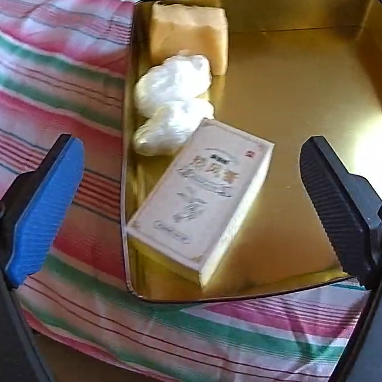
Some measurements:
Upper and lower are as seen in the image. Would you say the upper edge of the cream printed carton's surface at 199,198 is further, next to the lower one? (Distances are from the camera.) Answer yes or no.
Yes.

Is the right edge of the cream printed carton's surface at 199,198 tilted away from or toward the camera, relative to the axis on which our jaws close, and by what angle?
2 degrees toward.

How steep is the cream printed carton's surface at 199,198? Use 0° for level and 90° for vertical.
2 degrees.

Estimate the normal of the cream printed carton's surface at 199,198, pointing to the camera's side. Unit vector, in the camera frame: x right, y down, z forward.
[-0.02, -0.41, -0.91]

